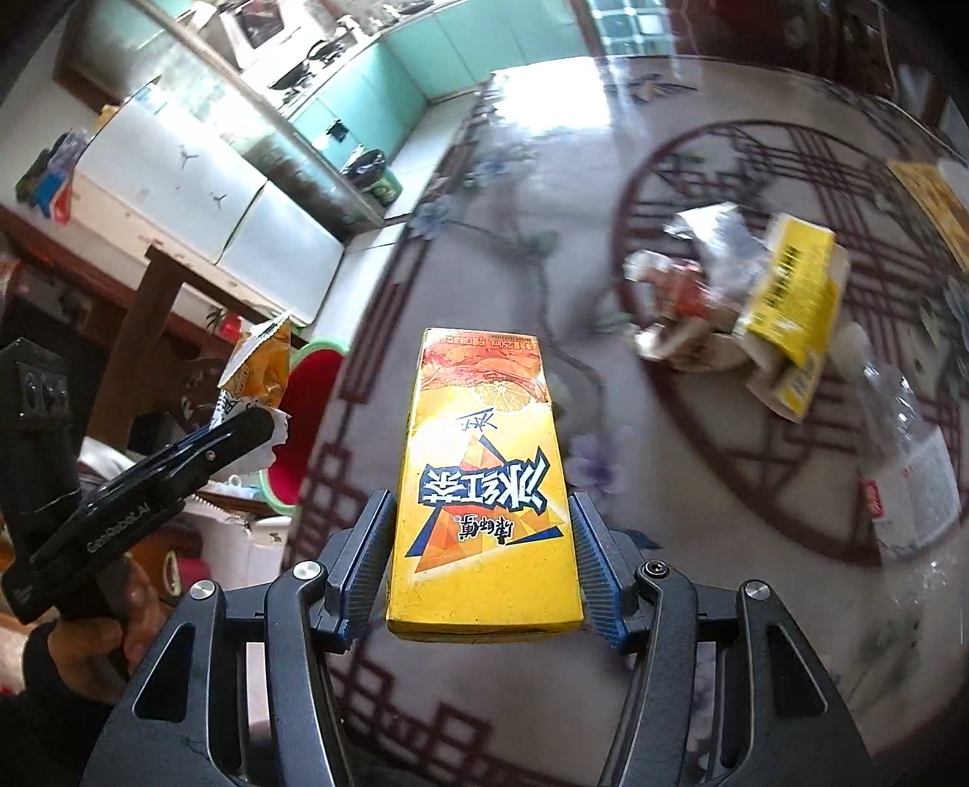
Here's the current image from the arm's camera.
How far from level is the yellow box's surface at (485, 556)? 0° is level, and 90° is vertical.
36 degrees

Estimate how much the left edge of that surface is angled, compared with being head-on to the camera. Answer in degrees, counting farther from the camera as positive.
-7

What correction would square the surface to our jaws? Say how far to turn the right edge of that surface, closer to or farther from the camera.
turn it closer to the camera by 5 degrees

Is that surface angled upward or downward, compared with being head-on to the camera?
up

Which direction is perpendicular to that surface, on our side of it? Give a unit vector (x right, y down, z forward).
x=0.11, y=-0.67, z=-0.73

